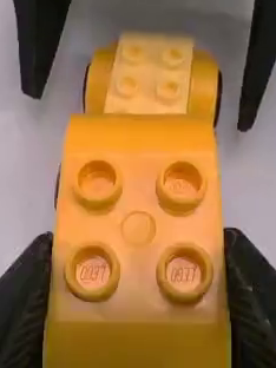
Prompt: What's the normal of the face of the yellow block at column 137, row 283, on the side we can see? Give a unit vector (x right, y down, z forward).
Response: [-0.02, -0.29, -0.96]

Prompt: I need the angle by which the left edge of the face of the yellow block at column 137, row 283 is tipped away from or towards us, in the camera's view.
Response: away by 1°

